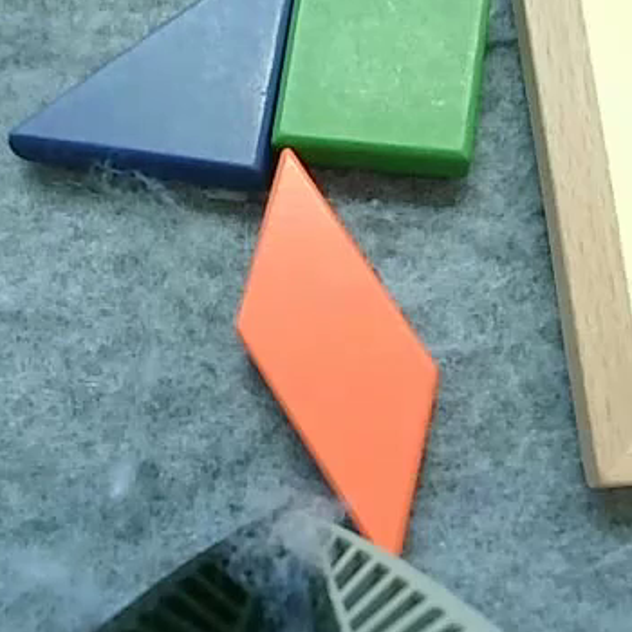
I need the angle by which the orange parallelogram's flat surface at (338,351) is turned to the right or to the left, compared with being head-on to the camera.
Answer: To the left by 3 deg.
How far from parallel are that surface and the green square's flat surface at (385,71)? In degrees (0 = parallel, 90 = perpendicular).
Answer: 0 deg.
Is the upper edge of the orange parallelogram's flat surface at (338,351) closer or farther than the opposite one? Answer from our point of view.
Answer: Farther.
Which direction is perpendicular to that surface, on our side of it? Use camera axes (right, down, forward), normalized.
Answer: [-0.07, -0.26, -0.96]
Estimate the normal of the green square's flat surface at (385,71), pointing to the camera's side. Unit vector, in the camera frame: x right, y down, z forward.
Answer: [-0.07, -0.26, -0.96]
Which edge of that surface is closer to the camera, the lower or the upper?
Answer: The lower edge.
